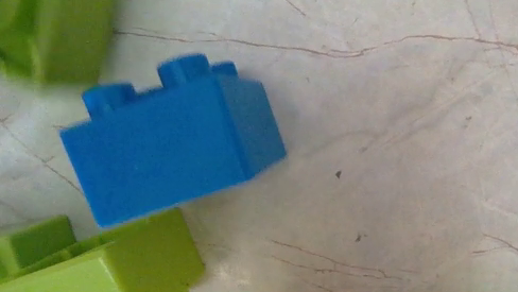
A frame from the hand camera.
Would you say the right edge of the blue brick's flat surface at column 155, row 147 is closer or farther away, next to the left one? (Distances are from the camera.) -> Closer.
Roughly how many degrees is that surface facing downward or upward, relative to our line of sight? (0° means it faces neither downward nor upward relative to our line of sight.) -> Down by 8 degrees.
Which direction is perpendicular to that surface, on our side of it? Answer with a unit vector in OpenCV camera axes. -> (-0.26, 0.11, -0.96)
